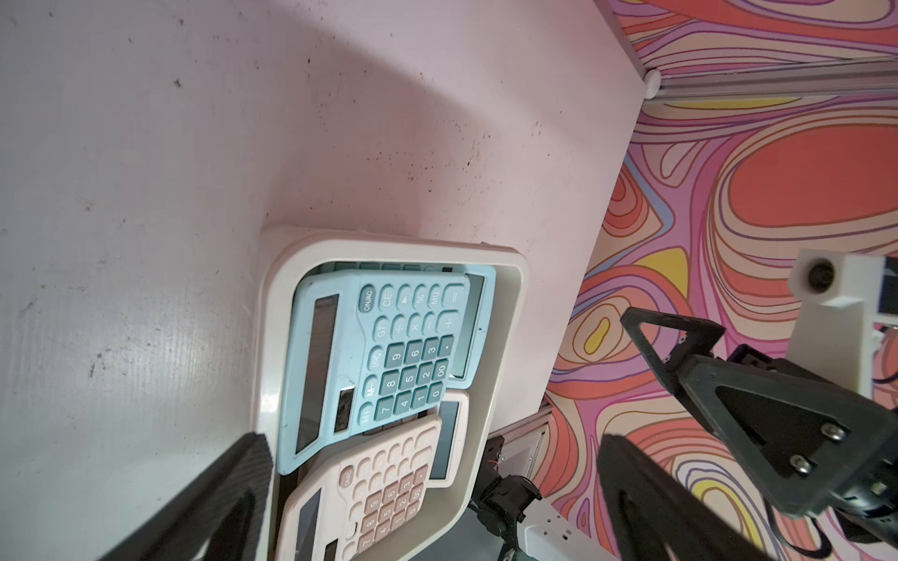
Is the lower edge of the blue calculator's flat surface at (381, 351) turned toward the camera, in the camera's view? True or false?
False
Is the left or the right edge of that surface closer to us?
The left edge
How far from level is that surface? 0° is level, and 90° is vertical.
1 degree
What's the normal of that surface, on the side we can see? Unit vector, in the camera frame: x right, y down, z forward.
x=0.64, y=0.32, z=-0.70
